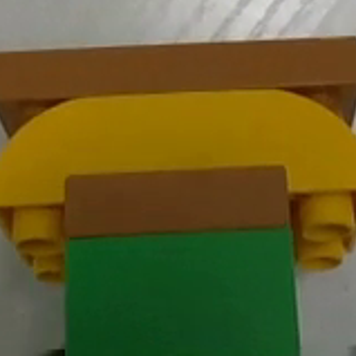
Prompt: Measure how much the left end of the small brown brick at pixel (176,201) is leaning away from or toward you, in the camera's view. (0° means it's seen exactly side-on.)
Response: Away from me by 5 deg.

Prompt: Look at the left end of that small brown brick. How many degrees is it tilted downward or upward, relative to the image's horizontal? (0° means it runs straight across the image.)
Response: Downward by 3 deg.

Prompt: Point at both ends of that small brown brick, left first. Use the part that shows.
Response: (61,208) and (288,195)

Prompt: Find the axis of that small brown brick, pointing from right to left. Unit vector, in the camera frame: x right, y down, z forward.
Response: (-1.00, 0.06, 0.07)

